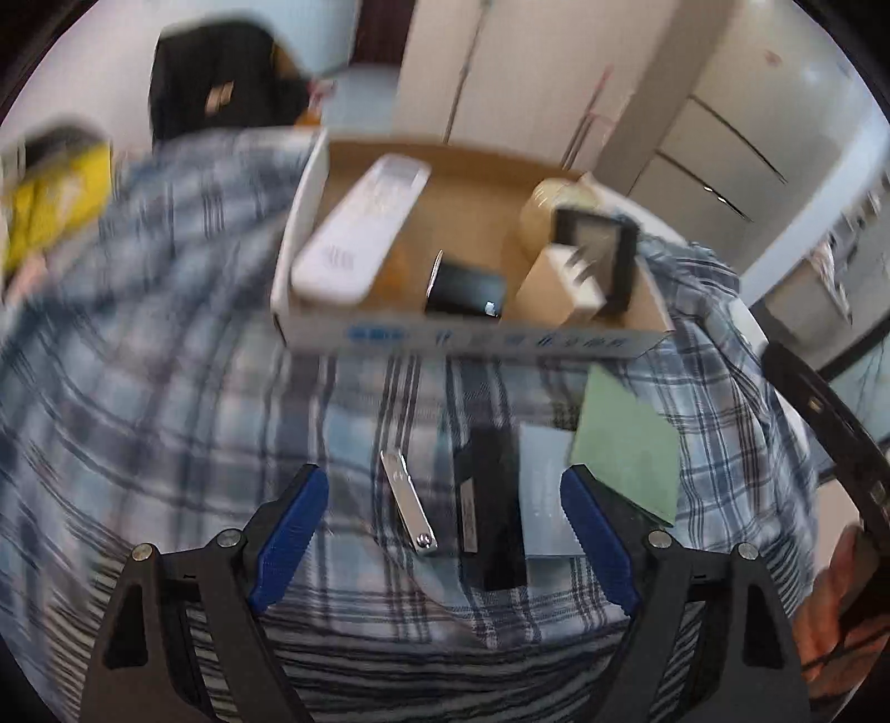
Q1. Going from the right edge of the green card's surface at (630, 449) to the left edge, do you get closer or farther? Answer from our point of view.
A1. closer

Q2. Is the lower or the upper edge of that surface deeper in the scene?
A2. the upper edge

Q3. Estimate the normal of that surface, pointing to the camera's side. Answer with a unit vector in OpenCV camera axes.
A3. x=0.34, y=-0.48, z=-0.81

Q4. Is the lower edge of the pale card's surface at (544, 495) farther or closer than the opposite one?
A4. closer

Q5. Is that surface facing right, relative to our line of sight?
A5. yes

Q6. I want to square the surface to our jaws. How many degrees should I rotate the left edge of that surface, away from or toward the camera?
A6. turn it away from the camera by 13°

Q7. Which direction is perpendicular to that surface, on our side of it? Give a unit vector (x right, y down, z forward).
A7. x=0.24, y=-0.51, z=-0.83

